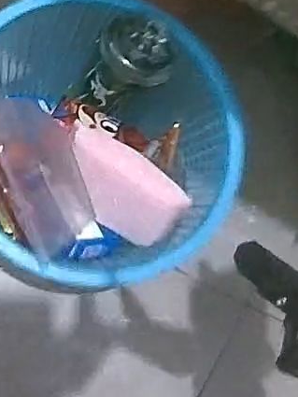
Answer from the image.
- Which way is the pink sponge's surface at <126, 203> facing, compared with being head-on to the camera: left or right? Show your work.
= Normal (right, down, forward): (-0.44, 0.71, -0.55)
Result: Left.
